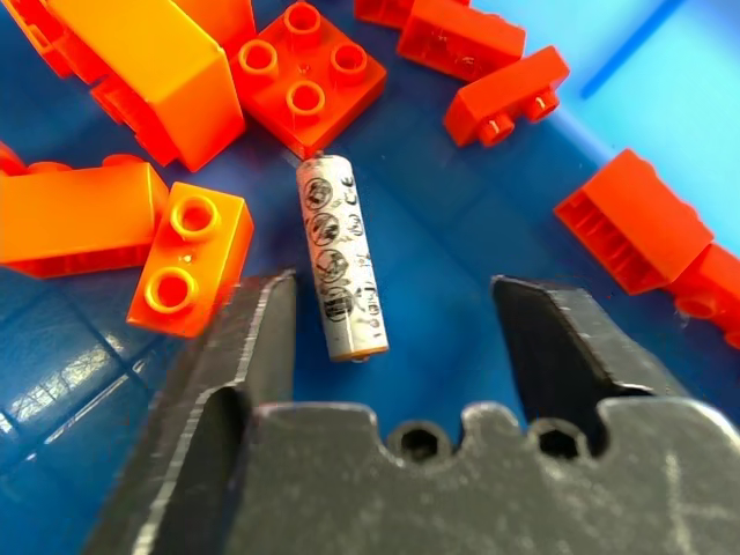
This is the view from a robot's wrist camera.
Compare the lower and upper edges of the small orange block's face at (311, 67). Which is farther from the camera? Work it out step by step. Normal (right, down, forward): x=0.20, y=-0.16, z=-0.97
Result: Upper.
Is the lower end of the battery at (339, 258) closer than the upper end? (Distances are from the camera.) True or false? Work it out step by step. Ends: lower (361, 360); upper (318, 154)
Axis, upper to lower (right, down, forward): x=0.21, y=0.95, z=-0.24
Result: True.
